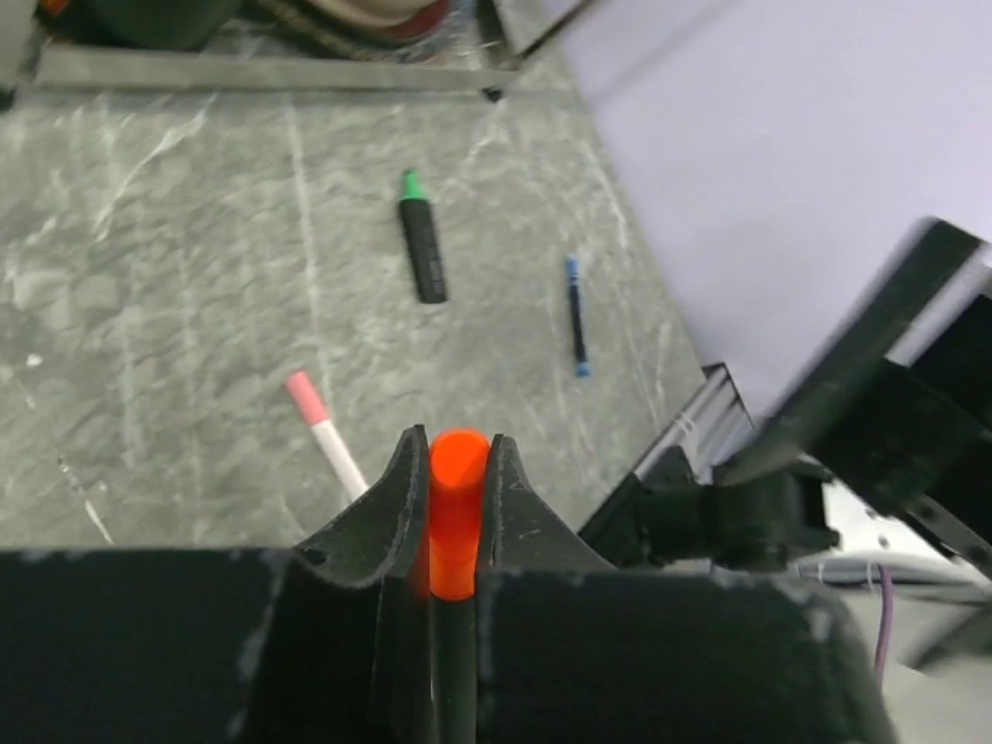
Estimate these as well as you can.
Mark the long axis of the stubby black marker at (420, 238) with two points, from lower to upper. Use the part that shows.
(433, 304) and (406, 170)

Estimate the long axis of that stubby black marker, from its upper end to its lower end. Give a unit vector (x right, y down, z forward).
[0.21, 0.98, -0.08]

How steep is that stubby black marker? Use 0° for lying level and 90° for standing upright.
3°

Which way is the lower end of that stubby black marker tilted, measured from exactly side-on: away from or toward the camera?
Toward the camera

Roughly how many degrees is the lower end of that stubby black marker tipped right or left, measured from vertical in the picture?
Right by 12°

